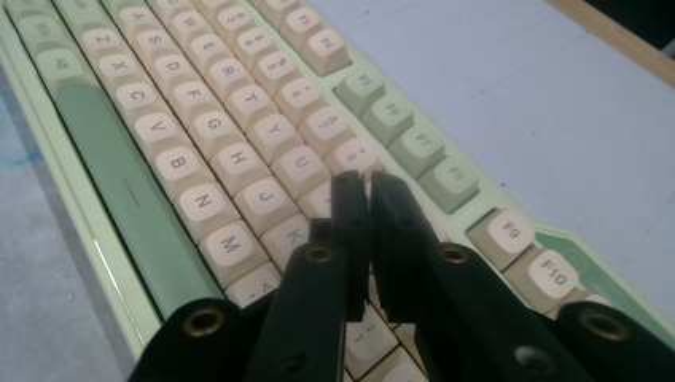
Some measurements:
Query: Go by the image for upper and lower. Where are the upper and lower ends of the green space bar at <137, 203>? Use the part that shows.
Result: <68, 78> and <197, 312>
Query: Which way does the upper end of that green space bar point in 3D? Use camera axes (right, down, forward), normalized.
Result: x=-0.60, y=-0.73, z=0.32
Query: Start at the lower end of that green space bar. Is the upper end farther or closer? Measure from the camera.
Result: farther
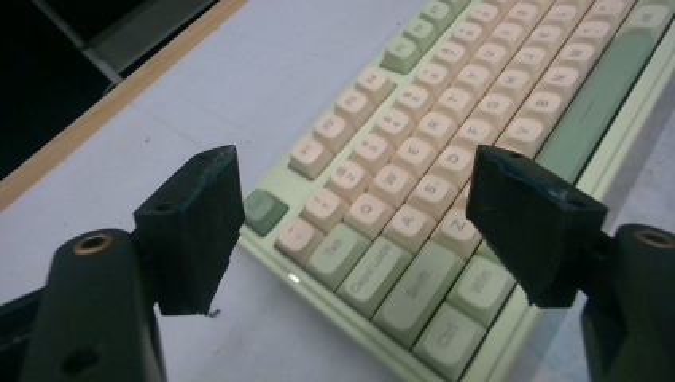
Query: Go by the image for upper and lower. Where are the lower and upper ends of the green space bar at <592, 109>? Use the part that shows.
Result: <554, 175> and <640, 29>
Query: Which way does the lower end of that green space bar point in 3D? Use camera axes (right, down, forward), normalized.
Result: x=-0.61, y=0.74, z=-0.28
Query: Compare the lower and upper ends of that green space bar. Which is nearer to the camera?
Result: lower
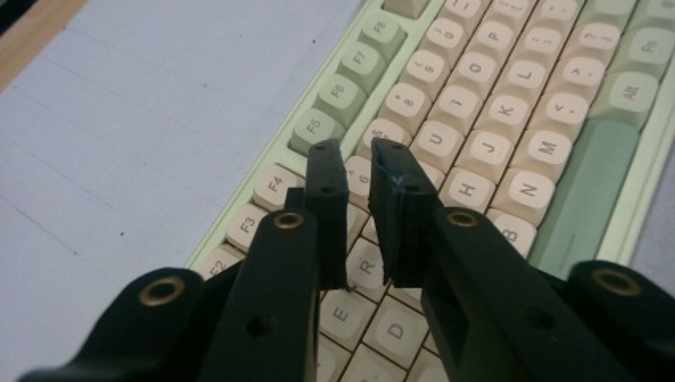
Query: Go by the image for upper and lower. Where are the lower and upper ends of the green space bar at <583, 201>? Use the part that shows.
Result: <551, 274> and <617, 121>
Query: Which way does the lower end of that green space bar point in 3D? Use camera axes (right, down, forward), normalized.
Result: x=-0.53, y=0.82, z=-0.23
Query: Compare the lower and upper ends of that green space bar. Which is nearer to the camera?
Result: lower
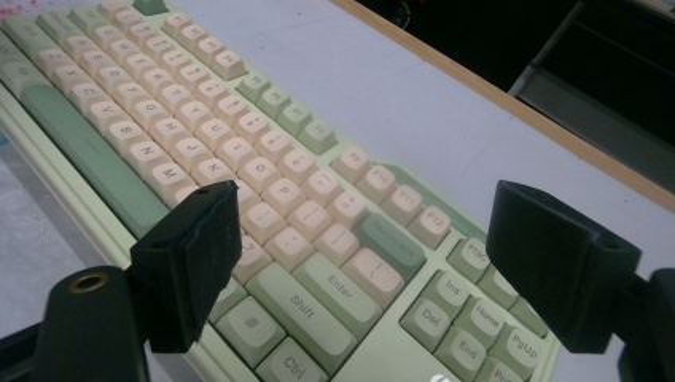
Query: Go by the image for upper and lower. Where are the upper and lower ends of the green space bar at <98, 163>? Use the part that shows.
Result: <29, 86> and <154, 226>
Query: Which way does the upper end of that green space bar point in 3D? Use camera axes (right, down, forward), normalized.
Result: x=-0.73, y=-0.62, z=0.28
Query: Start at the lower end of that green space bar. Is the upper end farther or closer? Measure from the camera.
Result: farther
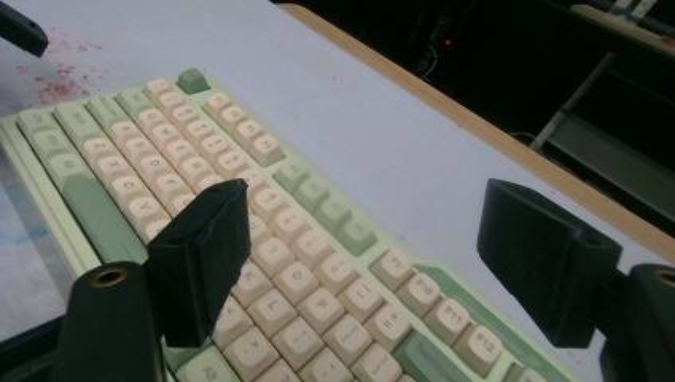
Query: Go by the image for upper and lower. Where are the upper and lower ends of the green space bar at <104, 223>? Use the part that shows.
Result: <73, 176> and <133, 268>
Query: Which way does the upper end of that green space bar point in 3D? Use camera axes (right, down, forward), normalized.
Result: x=-0.69, y=-0.61, z=0.39
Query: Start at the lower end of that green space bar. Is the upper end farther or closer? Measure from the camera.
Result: farther
